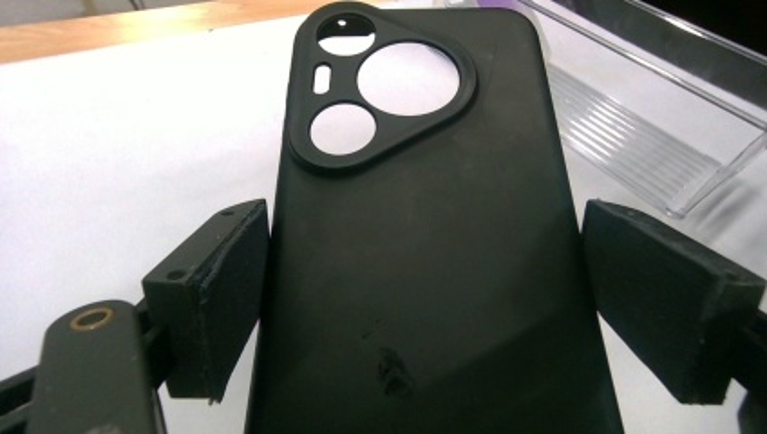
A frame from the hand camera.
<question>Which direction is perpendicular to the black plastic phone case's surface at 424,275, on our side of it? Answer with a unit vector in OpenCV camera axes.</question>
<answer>x=0.00, y=-0.39, z=-0.92</answer>
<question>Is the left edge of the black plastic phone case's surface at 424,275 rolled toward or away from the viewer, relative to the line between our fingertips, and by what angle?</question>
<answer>0°.</answer>
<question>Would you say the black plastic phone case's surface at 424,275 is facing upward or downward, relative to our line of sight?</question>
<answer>Upward.</answer>
